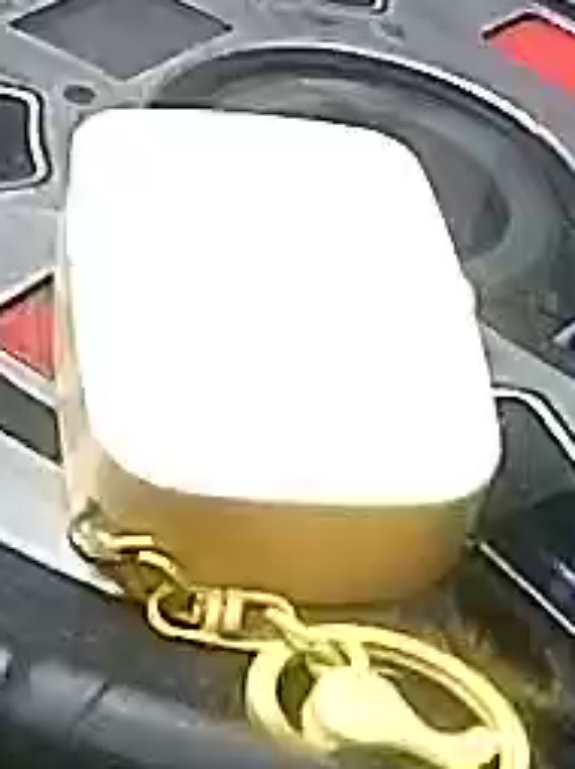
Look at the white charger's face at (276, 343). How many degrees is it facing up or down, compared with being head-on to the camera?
46 degrees up.
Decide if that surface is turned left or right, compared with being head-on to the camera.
Right.
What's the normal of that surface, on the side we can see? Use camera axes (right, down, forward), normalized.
[0.20, -0.69, -0.70]
